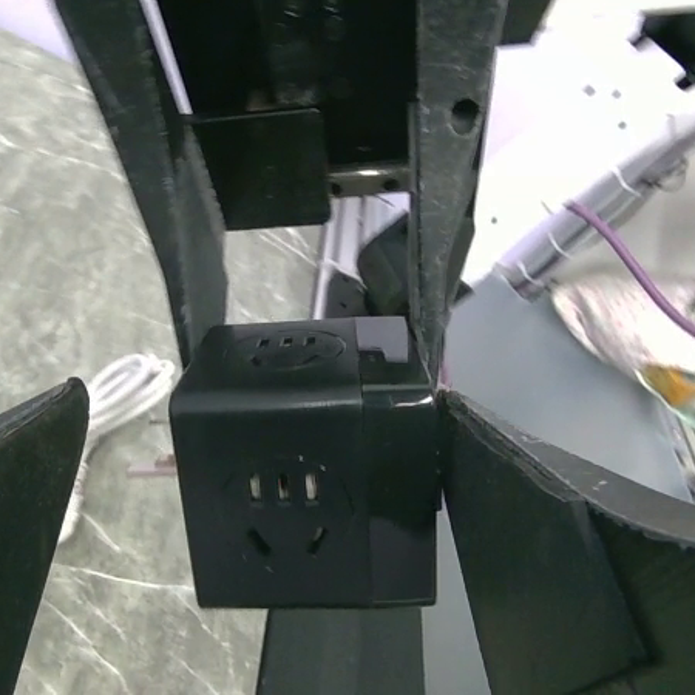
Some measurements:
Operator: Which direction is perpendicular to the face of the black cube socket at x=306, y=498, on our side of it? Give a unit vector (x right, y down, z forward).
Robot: x=0.09, y=0.29, z=-0.95
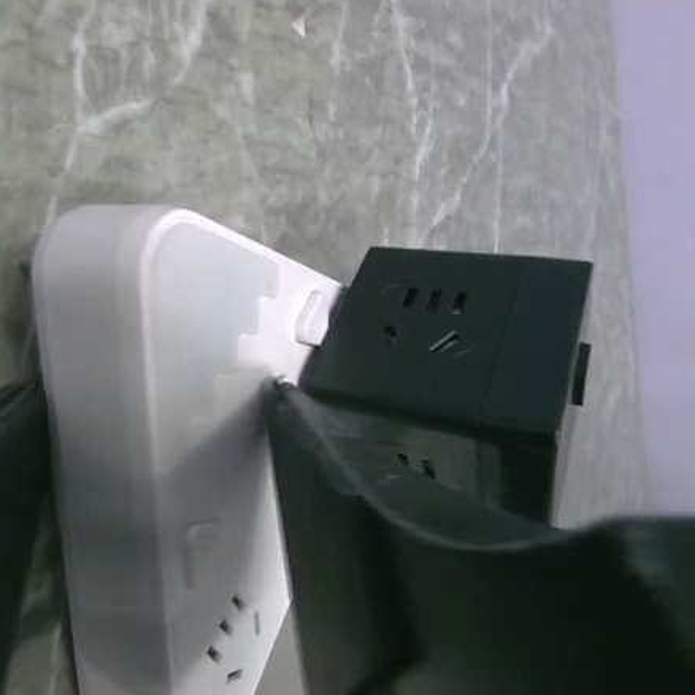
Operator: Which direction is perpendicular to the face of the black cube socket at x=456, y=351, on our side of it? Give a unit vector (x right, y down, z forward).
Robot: x=-0.19, y=-0.63, z=-0.76
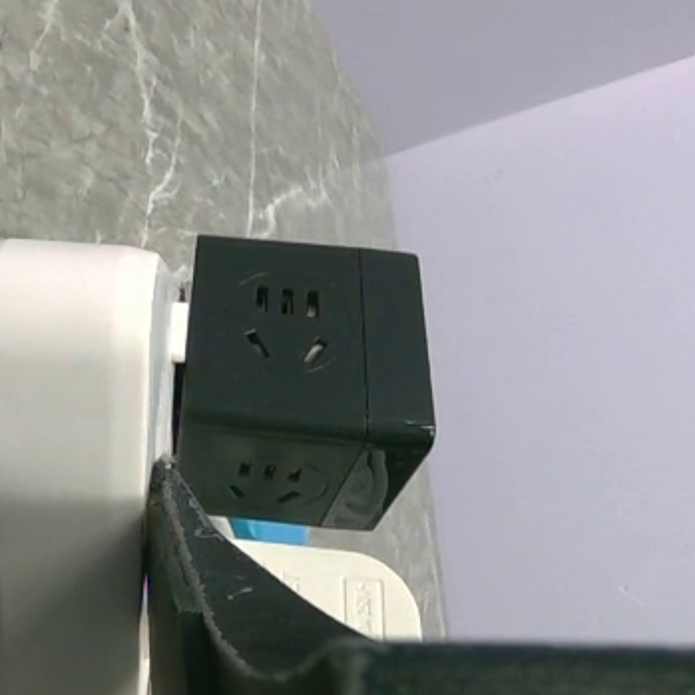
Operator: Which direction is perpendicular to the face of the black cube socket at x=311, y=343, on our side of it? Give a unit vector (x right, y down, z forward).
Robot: x=0.25, y=-0.56, z=-0.79
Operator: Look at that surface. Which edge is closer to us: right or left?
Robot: left
